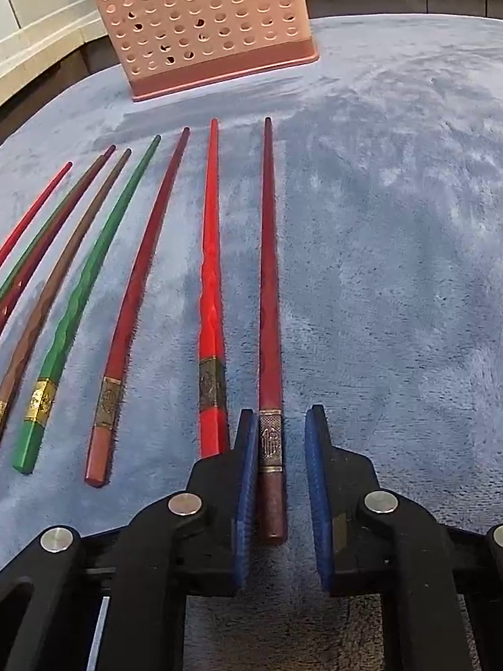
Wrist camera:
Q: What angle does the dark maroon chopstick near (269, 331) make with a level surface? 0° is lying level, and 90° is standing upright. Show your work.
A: Ends: upper (268, 118); lower (274, 544)
Axis, lower to upper (right, down, forward): (0.02, -0.81, 0.59)
Up: (-0.25, -0.57, -0.78)
Result: 0°
